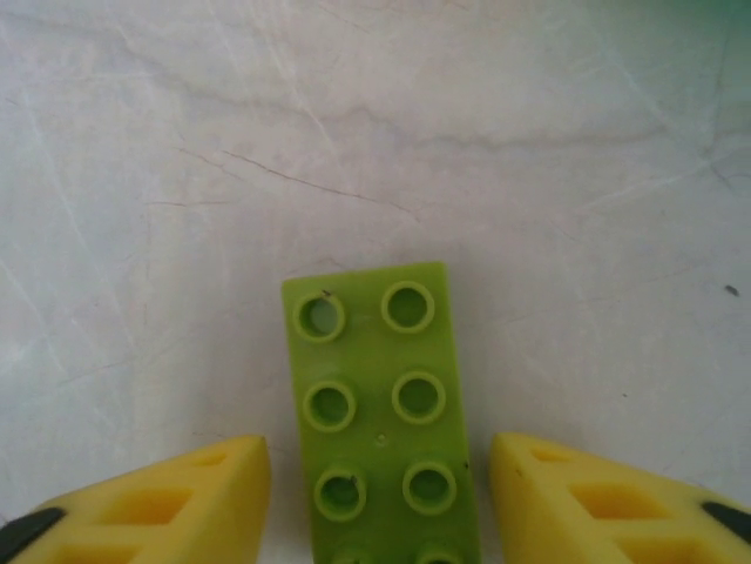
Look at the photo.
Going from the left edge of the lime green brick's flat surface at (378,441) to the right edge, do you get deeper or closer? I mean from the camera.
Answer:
closer
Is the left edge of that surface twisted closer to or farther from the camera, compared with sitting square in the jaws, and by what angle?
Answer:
farther by 8°
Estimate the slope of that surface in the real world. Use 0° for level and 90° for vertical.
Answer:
3°
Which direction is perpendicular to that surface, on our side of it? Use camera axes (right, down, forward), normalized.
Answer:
x=-0.14, y=0.01, z=-0.99
